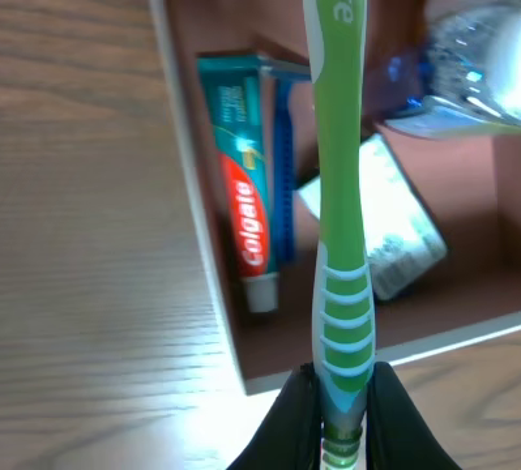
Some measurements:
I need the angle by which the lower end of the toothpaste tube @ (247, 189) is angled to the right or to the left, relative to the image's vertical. to the right by 8°
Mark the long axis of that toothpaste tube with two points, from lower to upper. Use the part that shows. (265, 312) and (228, 57)
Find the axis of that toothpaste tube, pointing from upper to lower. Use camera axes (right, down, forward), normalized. [0.14, 0.99, 0.08]
